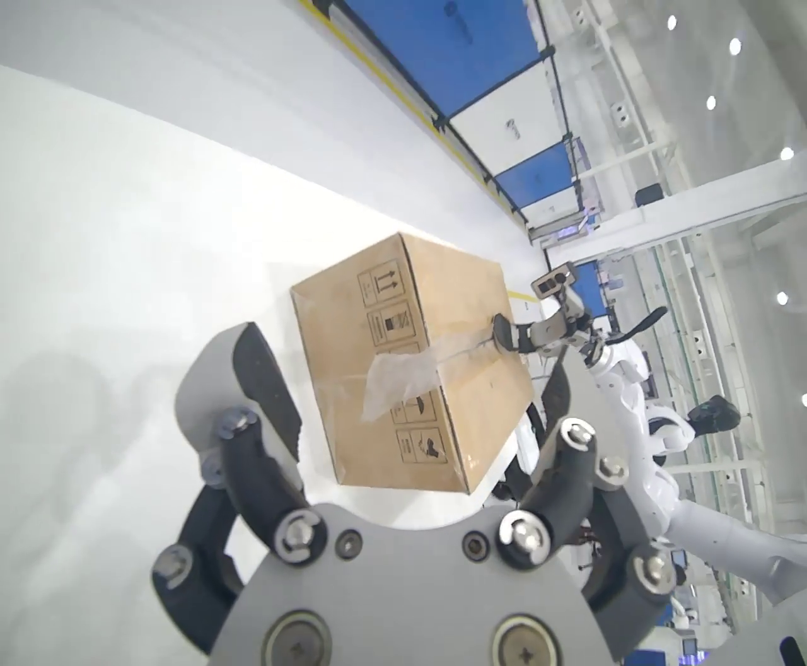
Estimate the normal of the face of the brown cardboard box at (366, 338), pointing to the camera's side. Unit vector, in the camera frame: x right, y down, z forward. [-0.53, 0.10, -0.84]
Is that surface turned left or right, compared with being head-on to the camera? Left.
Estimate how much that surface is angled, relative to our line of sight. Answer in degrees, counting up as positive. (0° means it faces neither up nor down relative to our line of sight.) -9
